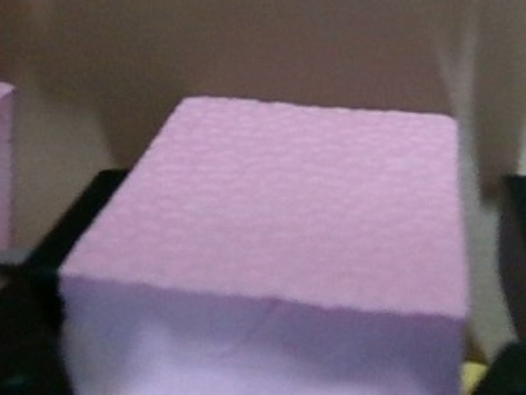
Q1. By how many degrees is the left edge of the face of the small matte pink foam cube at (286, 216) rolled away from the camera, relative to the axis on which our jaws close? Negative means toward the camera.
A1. -2

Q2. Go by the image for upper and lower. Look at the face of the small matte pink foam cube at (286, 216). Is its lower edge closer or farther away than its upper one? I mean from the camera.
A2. closer

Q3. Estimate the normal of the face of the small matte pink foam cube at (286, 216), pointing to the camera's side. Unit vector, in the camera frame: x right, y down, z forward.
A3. x=-0.03, y=-0.82, z=-0.57

